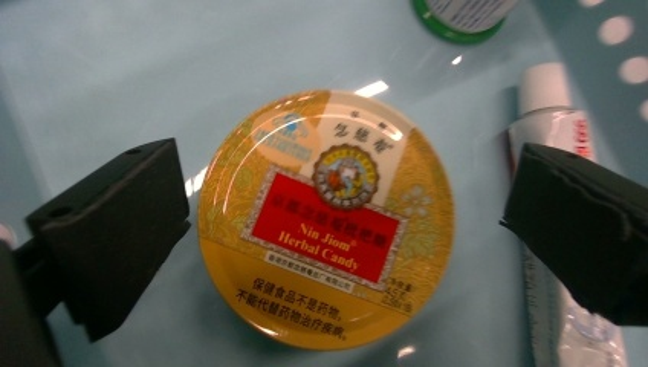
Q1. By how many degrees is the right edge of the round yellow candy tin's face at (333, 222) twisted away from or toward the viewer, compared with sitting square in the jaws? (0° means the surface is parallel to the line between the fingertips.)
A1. away by 6 degrees

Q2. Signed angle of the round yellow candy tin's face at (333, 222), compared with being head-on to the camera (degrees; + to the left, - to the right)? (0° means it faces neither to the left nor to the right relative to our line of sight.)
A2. -8

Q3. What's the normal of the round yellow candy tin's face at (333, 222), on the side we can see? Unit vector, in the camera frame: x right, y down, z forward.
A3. (0.10, -0.09, -0.99)

